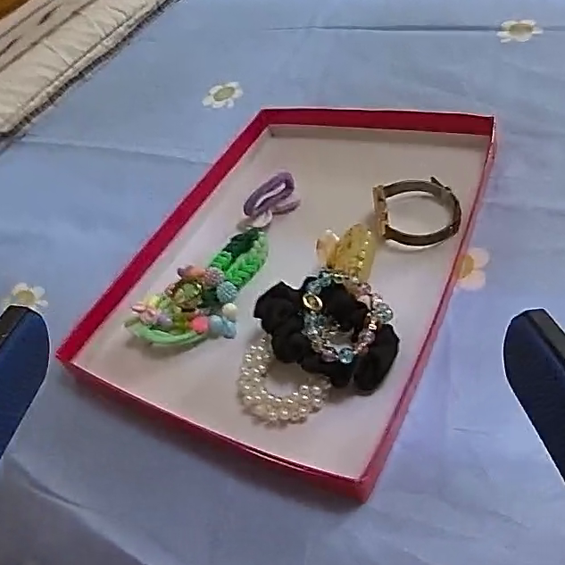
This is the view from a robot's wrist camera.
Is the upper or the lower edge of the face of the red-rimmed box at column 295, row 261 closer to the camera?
the lower edge
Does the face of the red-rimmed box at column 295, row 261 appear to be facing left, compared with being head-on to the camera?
yes
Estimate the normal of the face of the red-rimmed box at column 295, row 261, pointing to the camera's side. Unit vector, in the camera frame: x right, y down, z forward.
(-0.26, -0.64, -0.72)
